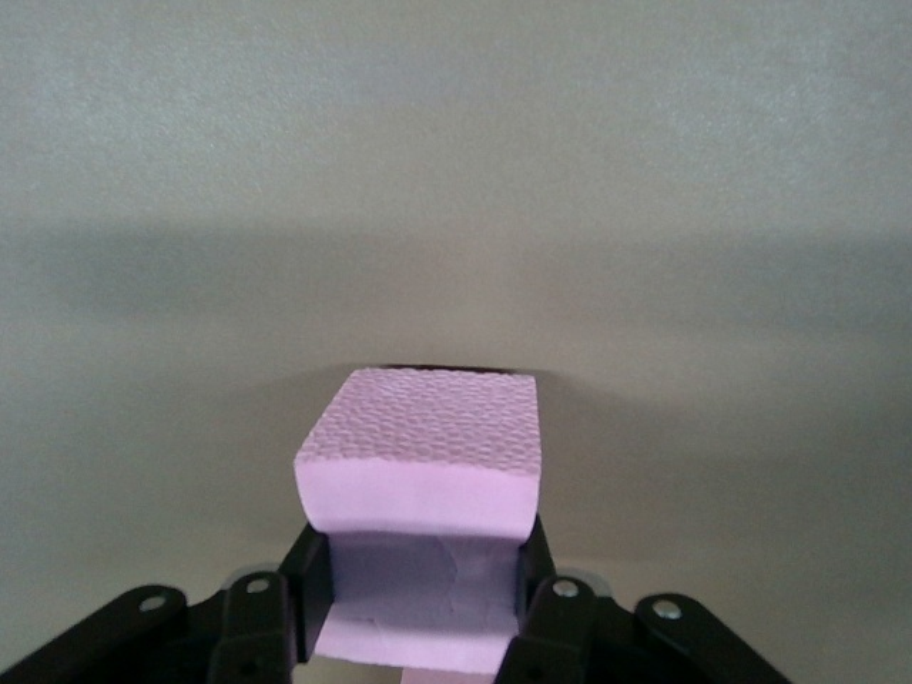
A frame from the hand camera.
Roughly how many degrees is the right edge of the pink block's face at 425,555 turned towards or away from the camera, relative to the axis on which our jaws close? towards by 4°
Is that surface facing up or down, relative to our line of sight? down
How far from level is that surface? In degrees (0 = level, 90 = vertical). 1°
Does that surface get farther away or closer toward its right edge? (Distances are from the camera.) closer
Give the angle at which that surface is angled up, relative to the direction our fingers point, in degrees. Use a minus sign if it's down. -12
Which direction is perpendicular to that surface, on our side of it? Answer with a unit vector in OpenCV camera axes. (-0.08, 0.29, -0.95)
